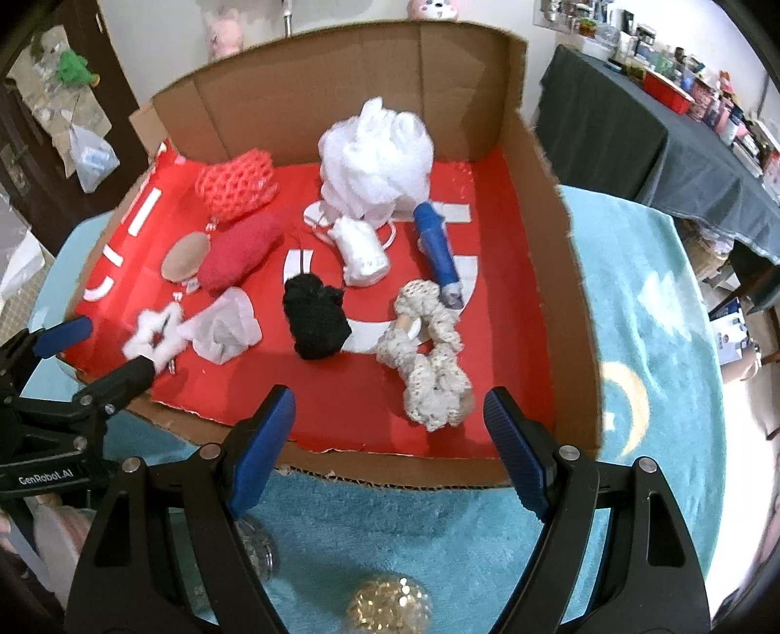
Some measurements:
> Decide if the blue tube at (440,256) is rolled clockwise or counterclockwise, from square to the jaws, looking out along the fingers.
counterclockwise
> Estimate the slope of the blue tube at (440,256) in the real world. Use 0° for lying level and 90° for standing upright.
1°
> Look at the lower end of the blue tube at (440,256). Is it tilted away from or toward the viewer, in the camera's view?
toward the viewer
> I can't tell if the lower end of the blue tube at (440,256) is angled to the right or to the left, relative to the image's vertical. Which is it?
to the right
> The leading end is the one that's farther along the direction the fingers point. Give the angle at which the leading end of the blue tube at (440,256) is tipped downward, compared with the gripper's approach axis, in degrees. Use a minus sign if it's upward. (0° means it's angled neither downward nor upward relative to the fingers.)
-48
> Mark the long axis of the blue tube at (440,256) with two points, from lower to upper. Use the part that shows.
(457,310) and (421,202)
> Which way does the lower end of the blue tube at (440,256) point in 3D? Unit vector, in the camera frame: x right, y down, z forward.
x=0.17, y=0.89, z=-0.43
